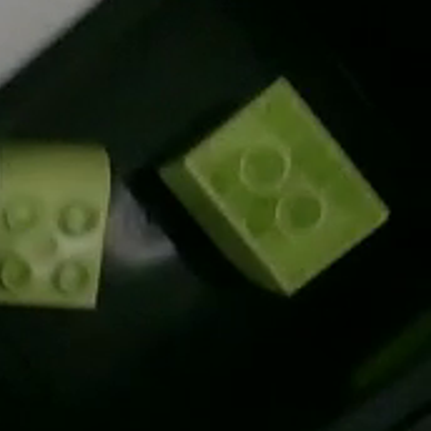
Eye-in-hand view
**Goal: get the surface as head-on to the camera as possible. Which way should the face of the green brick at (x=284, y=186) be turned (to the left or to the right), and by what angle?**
turn it left by 24°

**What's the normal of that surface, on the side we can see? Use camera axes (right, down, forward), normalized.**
x=0.36, y=-0.08, z=-0.93

